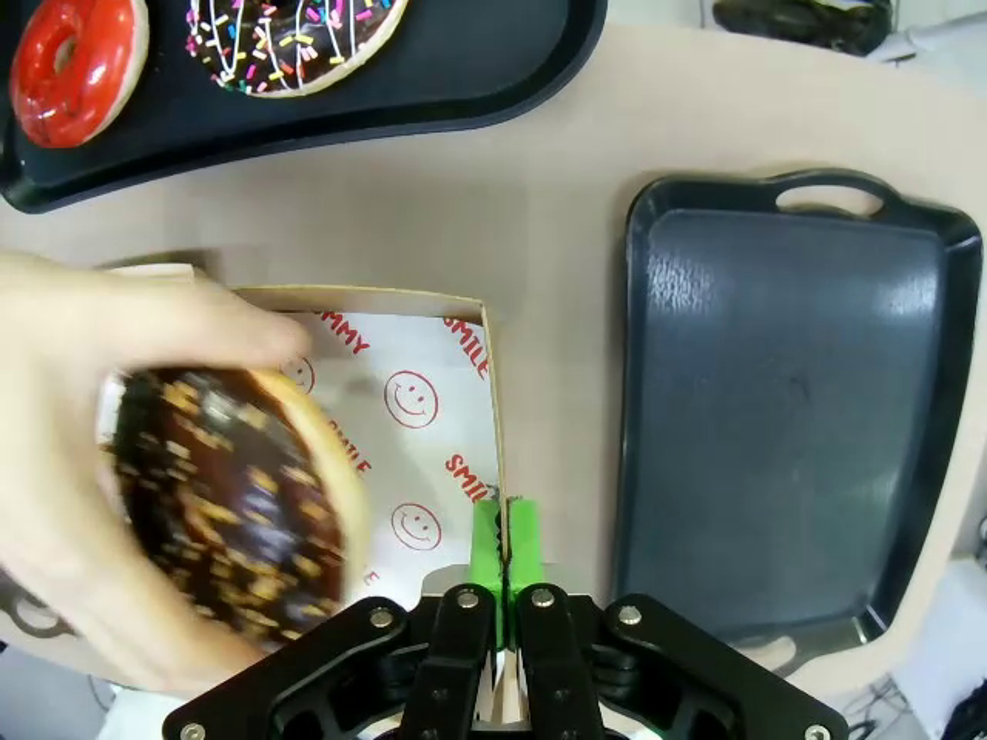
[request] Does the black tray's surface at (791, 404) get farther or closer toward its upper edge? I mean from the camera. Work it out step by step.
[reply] Normal (right, down, forward): [-0.03, 0.29, -0.96]
Result: closer
